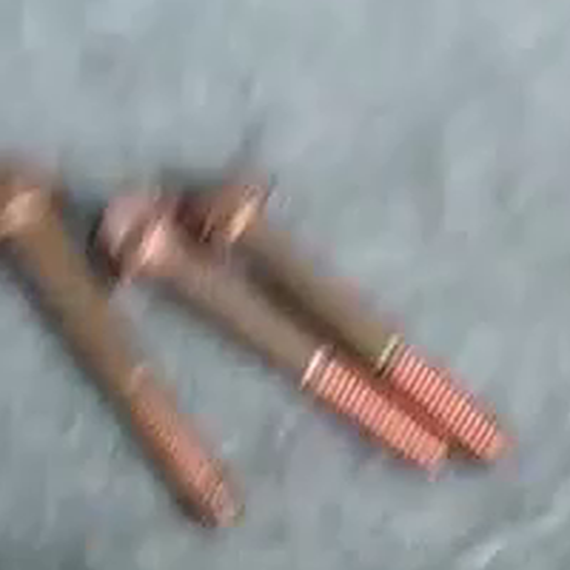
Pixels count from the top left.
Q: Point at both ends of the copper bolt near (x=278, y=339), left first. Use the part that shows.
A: (x=108, y=208) and (x=440, y=463)
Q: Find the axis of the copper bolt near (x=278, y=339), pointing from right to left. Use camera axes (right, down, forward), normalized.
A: [-0.80, -0.60, 0.05]
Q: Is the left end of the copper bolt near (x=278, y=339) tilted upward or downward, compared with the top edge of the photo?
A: upward
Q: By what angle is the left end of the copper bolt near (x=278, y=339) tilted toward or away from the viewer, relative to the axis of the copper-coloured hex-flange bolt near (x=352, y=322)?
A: 3 degrees toward the viewer
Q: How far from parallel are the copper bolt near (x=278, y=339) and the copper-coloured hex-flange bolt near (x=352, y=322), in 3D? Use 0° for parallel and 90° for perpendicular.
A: 5 degrees
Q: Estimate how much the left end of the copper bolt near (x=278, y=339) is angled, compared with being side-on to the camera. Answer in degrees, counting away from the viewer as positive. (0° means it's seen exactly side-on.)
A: 2
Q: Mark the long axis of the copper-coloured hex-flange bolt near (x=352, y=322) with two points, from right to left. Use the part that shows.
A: (x=501, y=453) and (x=197, y=185)
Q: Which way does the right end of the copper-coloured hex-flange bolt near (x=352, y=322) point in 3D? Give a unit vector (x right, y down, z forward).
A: [0.76, 0.65, -0.12]
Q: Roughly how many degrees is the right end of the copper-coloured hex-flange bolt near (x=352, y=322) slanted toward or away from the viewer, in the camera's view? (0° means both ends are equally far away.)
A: 3 degrees toward the viewer
